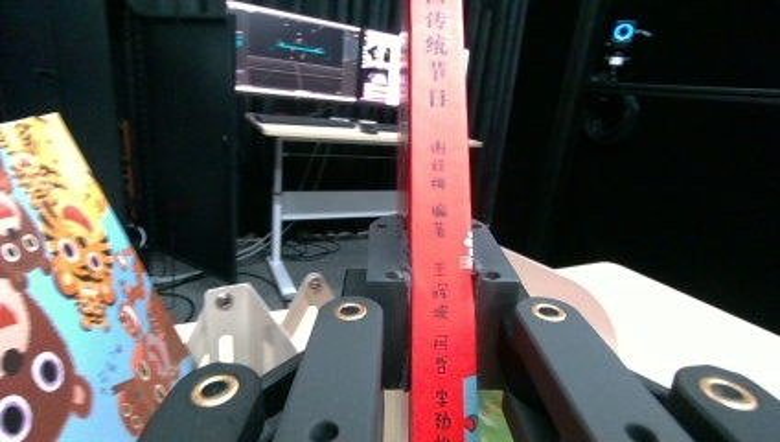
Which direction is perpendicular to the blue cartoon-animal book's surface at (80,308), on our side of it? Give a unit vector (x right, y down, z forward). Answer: x=0.93, y=-0.32, z=0.20
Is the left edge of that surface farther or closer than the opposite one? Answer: closer
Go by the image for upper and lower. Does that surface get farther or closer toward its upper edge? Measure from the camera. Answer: farther
